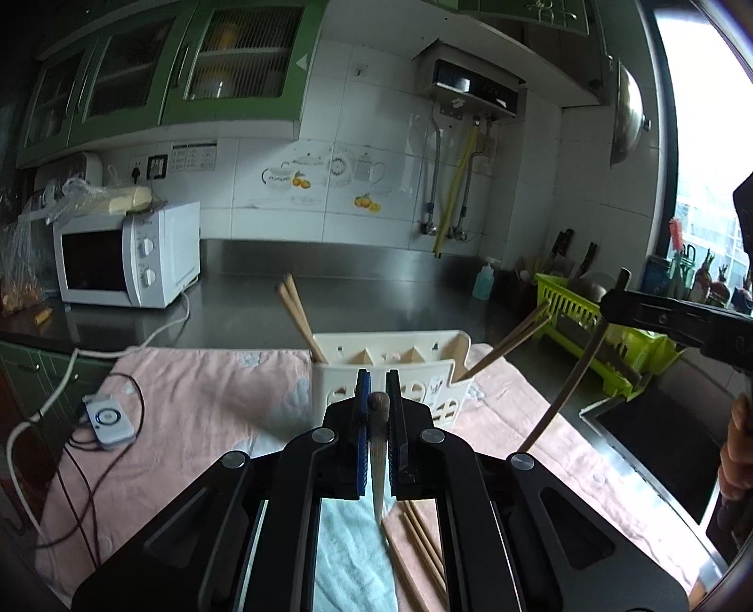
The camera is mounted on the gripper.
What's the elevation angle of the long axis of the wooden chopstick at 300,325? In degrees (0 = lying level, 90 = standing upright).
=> 58°
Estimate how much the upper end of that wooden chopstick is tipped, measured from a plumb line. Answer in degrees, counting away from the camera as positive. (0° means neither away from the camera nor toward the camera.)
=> -23
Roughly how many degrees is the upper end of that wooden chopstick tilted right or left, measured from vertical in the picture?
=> 30° left
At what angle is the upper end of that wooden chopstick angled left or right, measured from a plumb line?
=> 25° left
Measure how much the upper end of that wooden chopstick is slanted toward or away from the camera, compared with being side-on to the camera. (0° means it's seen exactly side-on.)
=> 45° toward the camera
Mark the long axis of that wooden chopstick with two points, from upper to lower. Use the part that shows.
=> 278,284 and 324,364
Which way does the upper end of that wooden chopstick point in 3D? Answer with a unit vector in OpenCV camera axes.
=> (-0.18, -0.67, -0.72)
